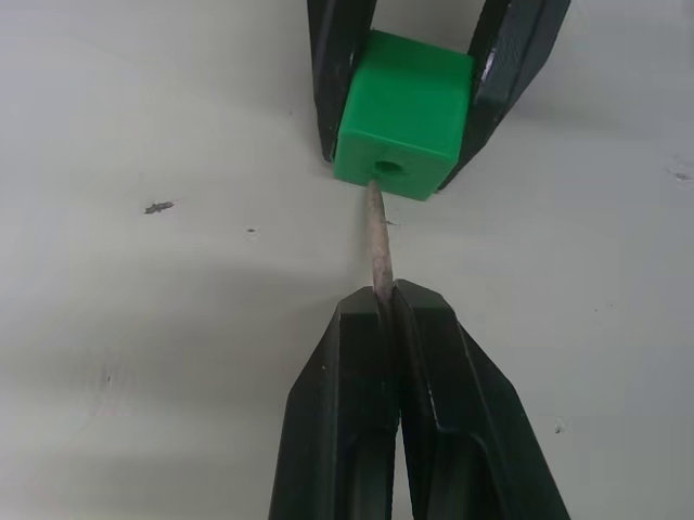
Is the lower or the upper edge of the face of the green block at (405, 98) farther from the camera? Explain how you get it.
Normal (right, down, forward): x=0.05, y=-0.18, z=-0.98
Result: The upper edge
